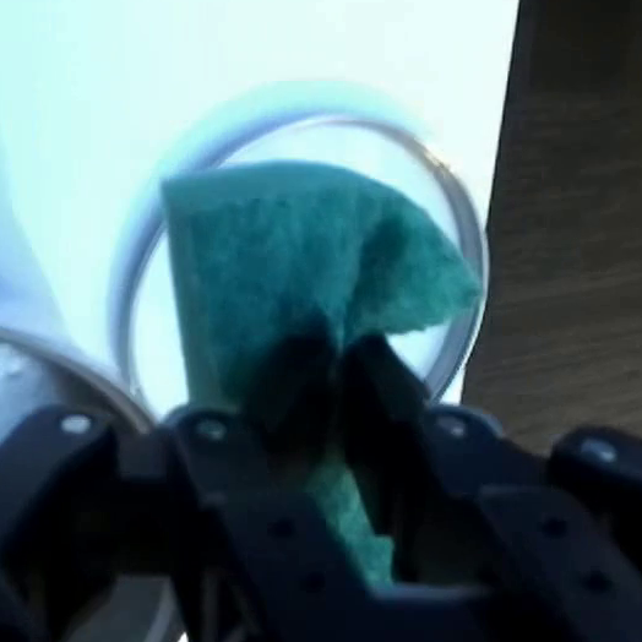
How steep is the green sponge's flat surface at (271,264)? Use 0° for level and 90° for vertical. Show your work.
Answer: Normal (right, down, forward): [0.20, -0.08, -0.98]
Up: [0.52, 0.34, -0.78]
Result: 33 deg.
